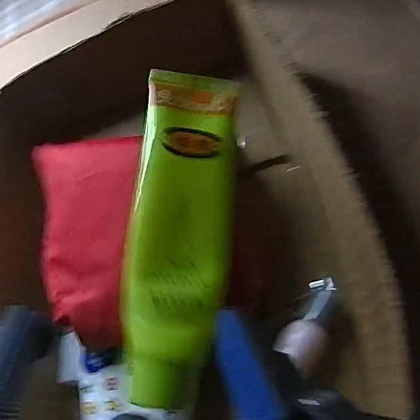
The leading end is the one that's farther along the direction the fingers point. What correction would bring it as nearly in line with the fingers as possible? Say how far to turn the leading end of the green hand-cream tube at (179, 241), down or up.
turn it 64° down
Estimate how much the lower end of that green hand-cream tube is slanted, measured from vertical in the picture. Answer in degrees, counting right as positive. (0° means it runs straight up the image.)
-6
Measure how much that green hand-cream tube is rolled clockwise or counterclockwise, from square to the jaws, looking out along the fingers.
7° clockwise
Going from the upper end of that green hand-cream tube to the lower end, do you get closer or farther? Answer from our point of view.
closer
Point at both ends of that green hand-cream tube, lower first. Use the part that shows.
(160, 408) and (193, 73)
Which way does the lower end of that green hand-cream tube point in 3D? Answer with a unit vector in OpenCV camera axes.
x=-0.08, y=0.97, z=-0.21
